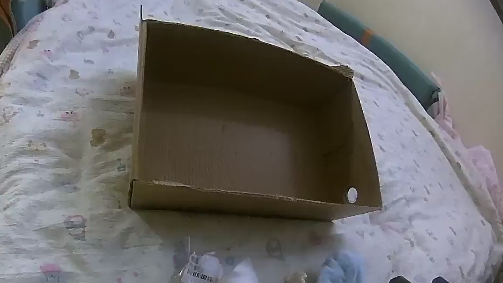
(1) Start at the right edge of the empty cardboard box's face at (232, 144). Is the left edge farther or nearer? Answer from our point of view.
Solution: Nearer.
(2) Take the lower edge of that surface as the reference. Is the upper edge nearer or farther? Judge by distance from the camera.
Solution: Farther.
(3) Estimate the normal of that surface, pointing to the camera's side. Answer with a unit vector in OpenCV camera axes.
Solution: x=0.43, y=-0.44, z=-0.79
